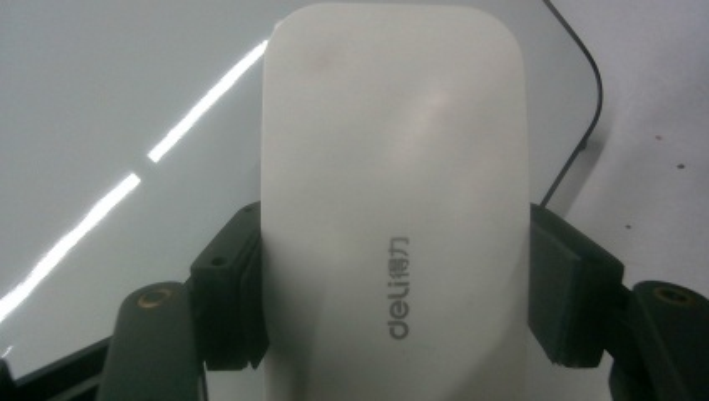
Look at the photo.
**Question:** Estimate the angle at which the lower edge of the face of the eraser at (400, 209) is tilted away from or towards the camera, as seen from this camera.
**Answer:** 2° away

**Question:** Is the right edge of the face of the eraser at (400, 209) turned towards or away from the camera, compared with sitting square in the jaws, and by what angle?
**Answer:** 0°

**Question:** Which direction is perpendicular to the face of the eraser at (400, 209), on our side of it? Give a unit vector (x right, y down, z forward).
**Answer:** [0.00, 0.00, -1.00]

